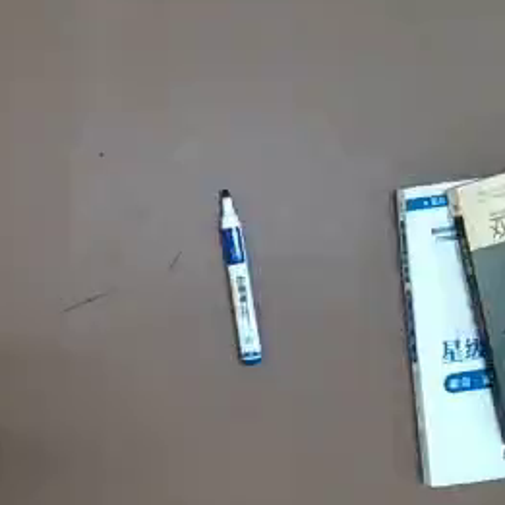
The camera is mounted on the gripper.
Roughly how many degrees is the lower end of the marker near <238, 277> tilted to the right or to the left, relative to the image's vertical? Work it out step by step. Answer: Ends: lower <252, 363>; upper <224, 190>
Result: 9° to the right.
